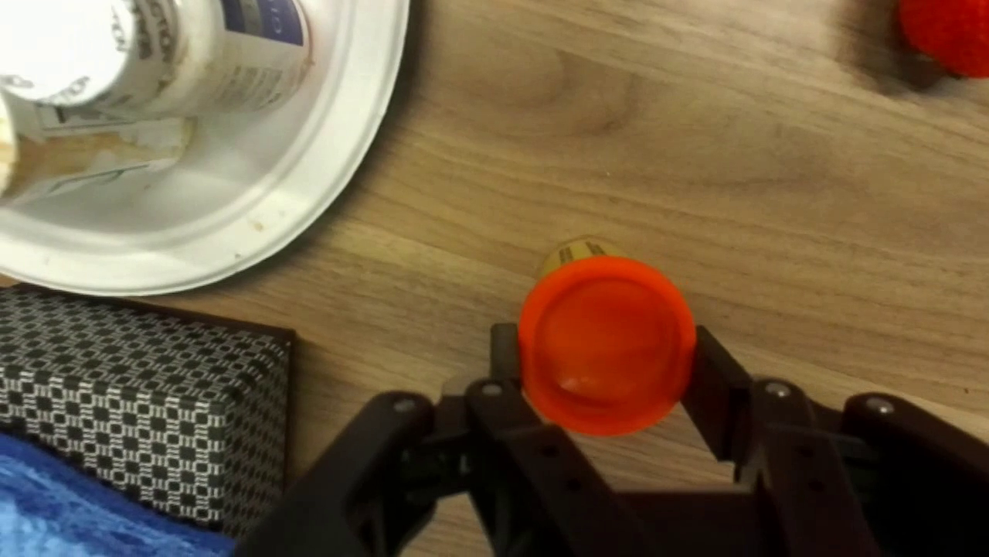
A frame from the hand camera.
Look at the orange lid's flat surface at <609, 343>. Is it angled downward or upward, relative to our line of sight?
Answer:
down
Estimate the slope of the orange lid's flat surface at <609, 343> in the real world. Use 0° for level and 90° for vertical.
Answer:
3 degrees
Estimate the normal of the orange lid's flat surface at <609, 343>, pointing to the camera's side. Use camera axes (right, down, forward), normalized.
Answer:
x=-0.09, y=0.27, z=-0.96
